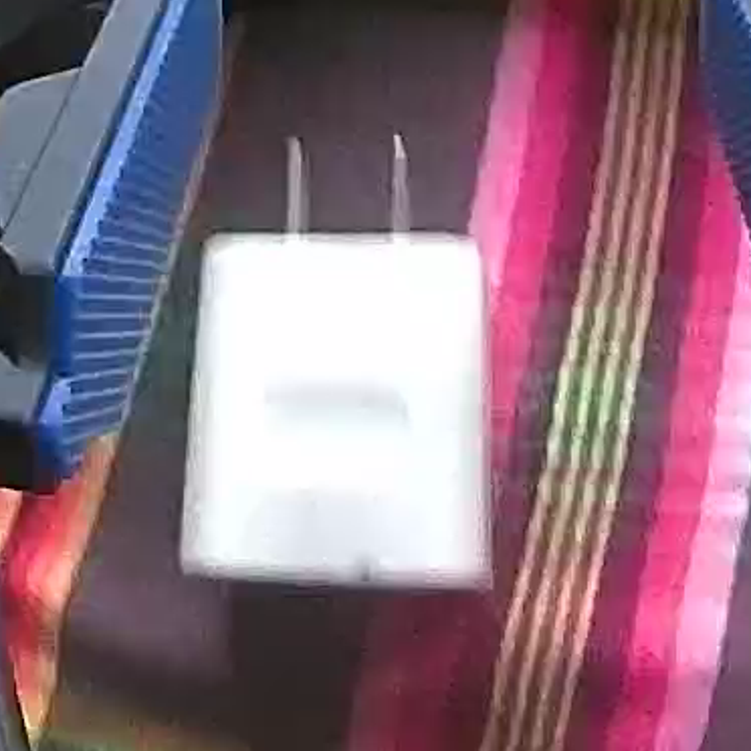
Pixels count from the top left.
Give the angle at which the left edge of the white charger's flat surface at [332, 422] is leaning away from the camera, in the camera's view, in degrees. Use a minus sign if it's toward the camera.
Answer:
7
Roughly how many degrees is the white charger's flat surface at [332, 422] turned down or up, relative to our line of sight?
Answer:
8° up.
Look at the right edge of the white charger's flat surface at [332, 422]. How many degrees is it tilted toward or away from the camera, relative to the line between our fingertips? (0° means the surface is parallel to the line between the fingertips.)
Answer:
2° toward the camera.
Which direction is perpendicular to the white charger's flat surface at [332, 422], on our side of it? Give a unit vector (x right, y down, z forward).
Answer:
[-0.09, -0.17, -0.98]
